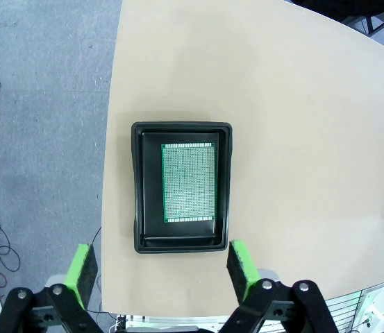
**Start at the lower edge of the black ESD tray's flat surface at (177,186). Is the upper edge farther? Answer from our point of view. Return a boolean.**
False

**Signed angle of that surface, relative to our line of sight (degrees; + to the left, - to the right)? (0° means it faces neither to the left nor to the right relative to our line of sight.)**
-5

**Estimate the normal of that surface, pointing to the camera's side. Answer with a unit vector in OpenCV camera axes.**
x=0.14, y=0.13, z=-0.98

